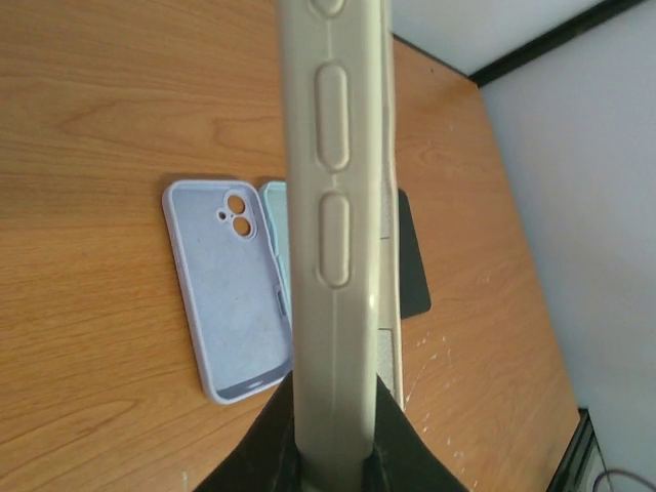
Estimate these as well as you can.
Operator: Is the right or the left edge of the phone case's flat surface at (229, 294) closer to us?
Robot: Left.
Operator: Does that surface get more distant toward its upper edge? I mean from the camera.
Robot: Yep.
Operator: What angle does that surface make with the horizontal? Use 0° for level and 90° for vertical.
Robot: 1 degree.
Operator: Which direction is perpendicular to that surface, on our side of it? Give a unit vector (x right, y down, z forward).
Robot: [0.70, -0.26, -0.67]
